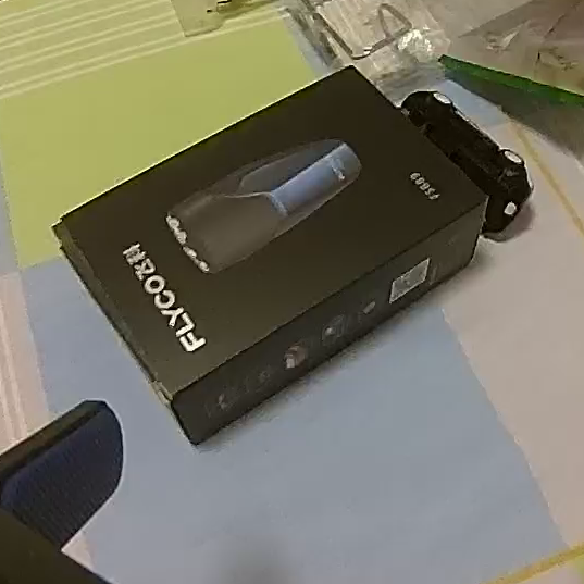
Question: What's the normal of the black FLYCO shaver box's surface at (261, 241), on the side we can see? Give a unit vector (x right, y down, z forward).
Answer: x=-0.02, y=-0.48, z=-0.88

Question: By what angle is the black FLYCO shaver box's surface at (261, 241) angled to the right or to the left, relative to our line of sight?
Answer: to the left by 3 deg

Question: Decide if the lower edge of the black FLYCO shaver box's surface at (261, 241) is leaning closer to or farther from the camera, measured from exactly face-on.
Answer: closer to the camera

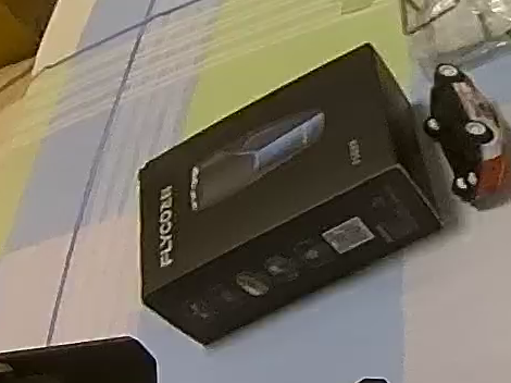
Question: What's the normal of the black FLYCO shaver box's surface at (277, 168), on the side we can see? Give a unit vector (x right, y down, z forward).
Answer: x=-0.54, y=-0.55, z=-0.63

